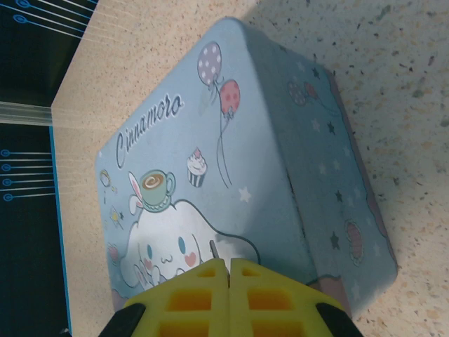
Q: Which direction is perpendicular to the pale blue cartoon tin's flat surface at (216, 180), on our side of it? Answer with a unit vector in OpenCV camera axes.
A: (-0.73, 0.01, -0.69)
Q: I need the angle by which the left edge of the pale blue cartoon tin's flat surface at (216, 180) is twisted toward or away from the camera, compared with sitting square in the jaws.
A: 46° away from the camera
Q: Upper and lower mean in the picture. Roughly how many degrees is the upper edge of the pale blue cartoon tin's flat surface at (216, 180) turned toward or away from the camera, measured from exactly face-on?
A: 3° toward the camera
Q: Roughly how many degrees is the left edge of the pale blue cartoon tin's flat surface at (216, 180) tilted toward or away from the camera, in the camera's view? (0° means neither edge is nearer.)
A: 48° away from the camera
